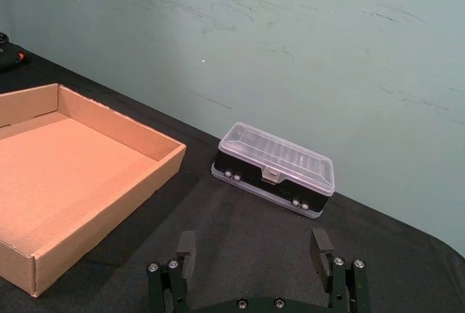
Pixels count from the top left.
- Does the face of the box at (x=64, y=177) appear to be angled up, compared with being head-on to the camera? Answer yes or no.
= yes
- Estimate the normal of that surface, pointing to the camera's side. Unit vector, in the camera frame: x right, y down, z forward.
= [0.31, -0.82, -0.48]
